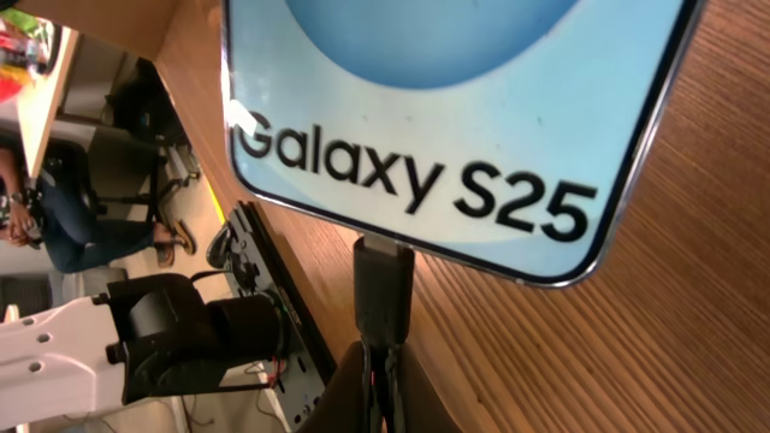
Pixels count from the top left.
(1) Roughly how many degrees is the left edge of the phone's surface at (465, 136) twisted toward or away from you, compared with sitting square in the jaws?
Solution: 24° away
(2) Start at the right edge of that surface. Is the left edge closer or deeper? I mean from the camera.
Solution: Deeper
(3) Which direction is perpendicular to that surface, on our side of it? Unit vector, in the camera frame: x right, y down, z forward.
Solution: [-0.41, 0.26, -0.88]
